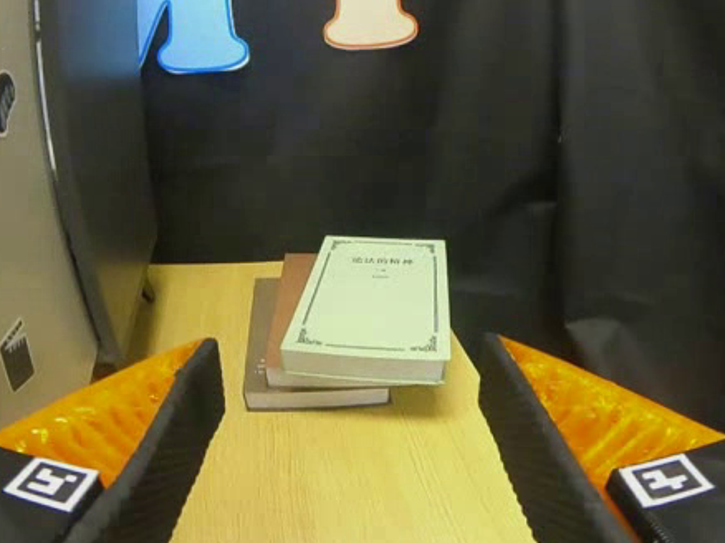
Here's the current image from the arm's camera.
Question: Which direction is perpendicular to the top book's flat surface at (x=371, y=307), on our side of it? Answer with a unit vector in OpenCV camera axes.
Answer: (-0.12, -0.77, -0.63)

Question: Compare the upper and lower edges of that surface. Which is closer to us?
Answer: the lower edge

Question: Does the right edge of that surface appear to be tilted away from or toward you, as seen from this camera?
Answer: toward me

